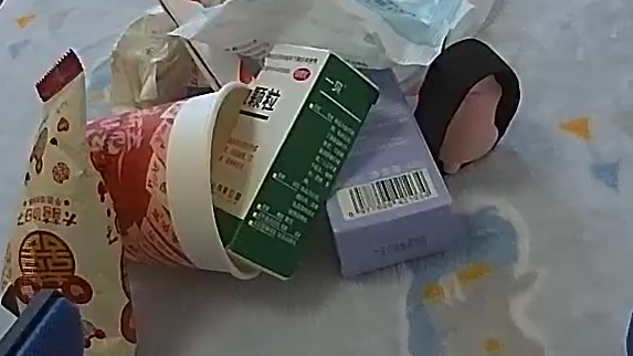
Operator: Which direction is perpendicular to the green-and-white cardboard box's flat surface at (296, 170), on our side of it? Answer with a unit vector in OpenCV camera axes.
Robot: x=0.57, y=0.19, z=-0.80
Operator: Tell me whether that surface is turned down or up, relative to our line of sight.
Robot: down
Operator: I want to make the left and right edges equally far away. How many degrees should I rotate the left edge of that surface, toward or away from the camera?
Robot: turn it away from the camera by 34 degrees
